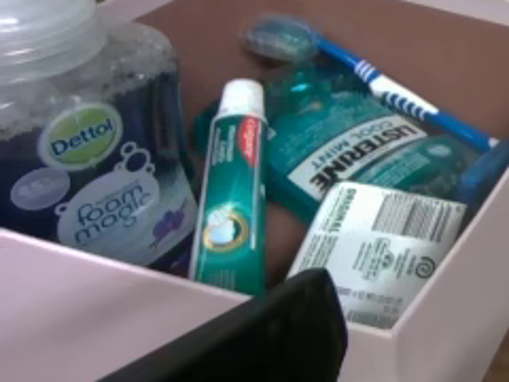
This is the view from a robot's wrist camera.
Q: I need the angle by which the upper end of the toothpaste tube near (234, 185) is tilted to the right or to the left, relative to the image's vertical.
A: 4° to the right.
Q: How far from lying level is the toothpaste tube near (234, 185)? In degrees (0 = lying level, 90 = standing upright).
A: 20°.
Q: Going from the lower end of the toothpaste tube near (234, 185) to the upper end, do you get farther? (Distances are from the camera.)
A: Yep.
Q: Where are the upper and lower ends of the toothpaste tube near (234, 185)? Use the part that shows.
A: (241, 79) and (226, 297)
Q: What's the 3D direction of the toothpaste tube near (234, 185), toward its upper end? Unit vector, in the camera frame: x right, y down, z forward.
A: (0.00, -0.87, 0.50)
